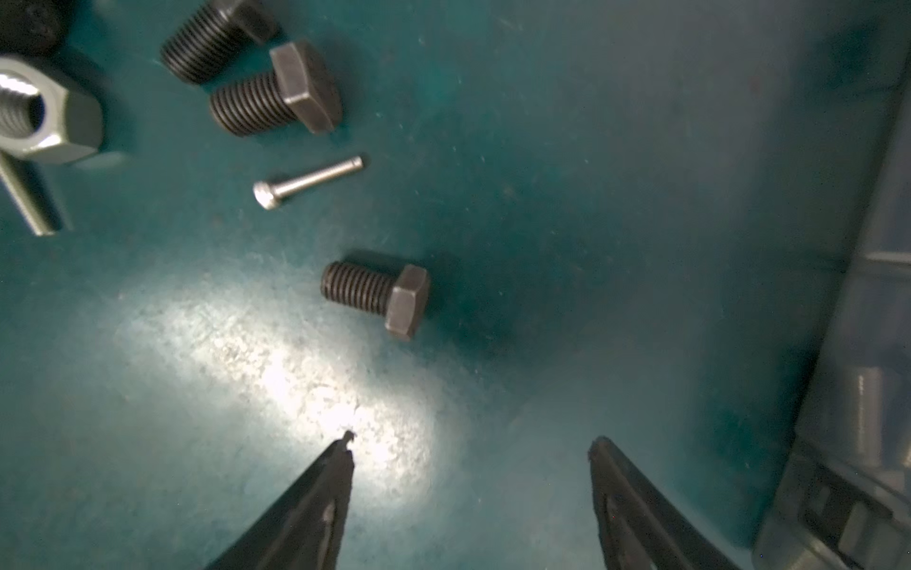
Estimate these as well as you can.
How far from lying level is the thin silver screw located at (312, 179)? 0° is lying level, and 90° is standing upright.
5°
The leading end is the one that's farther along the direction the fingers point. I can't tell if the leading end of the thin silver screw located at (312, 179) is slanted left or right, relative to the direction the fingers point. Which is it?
right
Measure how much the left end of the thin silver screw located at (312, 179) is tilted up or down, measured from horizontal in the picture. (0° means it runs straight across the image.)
20° down
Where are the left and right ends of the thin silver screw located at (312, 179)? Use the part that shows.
(256, 199) and (362, 160)
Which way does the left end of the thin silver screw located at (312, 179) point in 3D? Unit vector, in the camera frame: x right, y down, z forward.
(-0.92, 0.38, -0.10)
